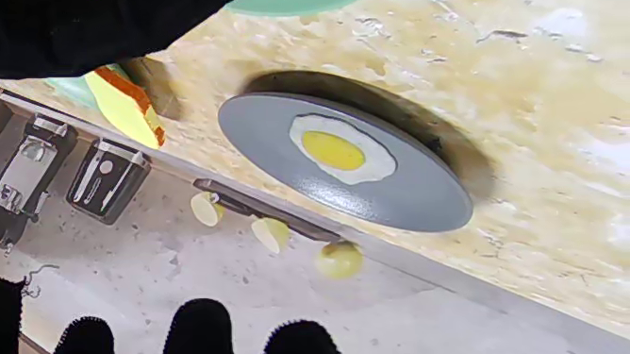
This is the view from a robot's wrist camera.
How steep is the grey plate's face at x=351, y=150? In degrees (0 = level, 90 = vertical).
4°

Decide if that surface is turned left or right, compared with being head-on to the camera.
left

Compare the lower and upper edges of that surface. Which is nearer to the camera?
upper

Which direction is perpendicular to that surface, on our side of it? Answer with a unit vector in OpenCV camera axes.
x=-0.43, y=0.82, z=-0.38

